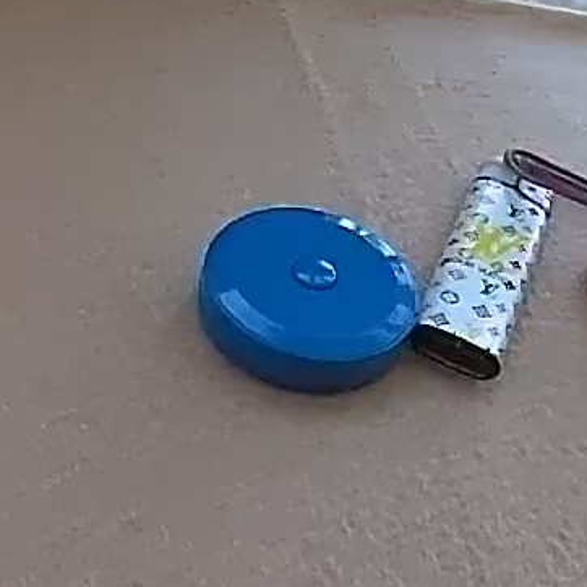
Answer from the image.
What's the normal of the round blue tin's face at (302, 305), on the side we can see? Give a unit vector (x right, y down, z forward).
x=0.21, y=-0.67, z=-0.71
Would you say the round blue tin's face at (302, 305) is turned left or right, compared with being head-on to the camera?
right
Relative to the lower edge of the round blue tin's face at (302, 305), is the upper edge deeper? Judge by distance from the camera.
yes
